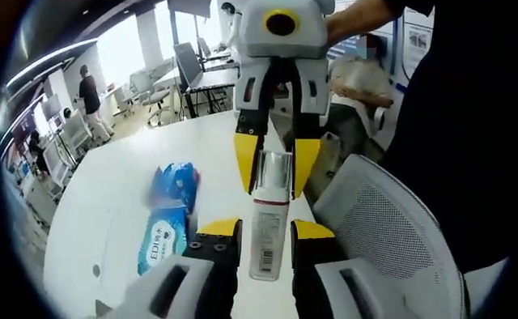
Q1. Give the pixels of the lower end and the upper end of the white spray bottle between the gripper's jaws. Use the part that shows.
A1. (263, 280) and (277, 151)

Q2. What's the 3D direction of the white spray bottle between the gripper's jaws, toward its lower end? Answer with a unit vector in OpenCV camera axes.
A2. x=-0.10, y=0.99, z=-0.04

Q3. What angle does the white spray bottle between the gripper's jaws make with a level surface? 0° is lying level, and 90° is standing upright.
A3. 42°.

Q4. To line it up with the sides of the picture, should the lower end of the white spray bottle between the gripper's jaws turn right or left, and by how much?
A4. Turn it 6° right.

